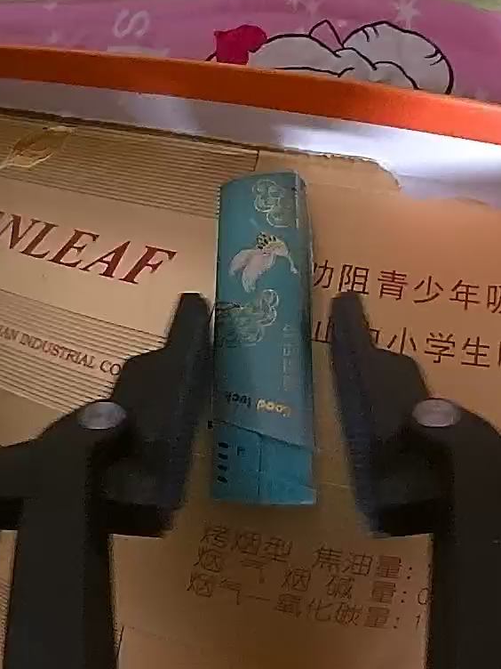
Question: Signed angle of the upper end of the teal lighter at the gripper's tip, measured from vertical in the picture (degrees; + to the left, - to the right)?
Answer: 1

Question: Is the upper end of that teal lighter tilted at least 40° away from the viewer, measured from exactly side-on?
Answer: No

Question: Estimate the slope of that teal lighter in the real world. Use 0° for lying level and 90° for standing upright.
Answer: 3°

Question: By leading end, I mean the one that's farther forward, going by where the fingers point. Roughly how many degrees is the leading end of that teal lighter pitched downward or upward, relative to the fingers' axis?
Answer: 39° up

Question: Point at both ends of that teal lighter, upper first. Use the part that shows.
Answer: (260, 171) and (264, 504)

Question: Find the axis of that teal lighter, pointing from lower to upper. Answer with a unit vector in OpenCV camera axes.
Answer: (0.00, -0.95, 0.32)

